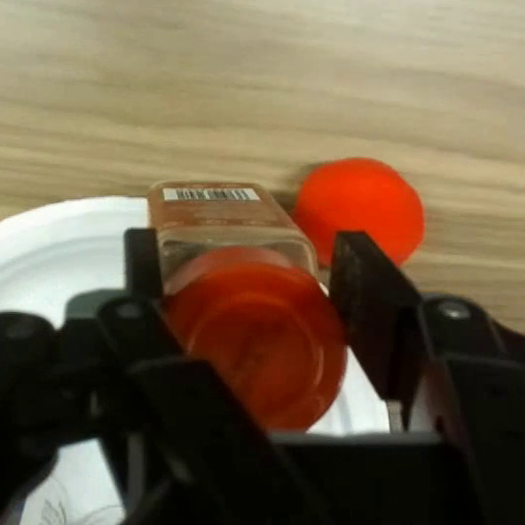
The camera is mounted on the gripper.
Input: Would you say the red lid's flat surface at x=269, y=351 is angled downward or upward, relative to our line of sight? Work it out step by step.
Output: Normal (right, down, forward): x=0.14, y=0.31, z=-0.94
Result: Downward.
